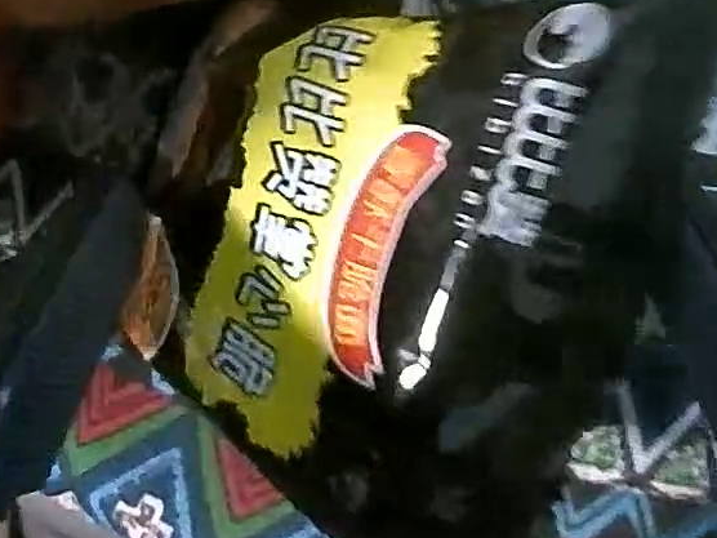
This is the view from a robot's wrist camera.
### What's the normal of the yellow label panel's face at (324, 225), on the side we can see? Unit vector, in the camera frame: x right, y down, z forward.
[-0.63, 0.01, -0.78]

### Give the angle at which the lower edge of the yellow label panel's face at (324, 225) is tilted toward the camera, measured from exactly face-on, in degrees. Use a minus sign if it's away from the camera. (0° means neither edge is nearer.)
3

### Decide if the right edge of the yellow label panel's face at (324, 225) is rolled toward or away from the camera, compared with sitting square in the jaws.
Toward.

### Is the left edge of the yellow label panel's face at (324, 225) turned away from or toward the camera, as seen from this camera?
Away.

